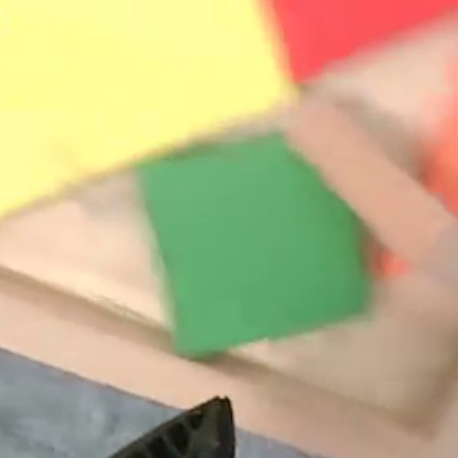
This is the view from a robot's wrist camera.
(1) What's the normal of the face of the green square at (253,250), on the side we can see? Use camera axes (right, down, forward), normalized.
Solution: (-0.03, 0.25, -0.97)
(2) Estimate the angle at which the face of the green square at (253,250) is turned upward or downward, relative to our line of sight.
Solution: 16° down.
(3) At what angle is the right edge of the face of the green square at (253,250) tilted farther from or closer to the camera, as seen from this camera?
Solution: 0°.
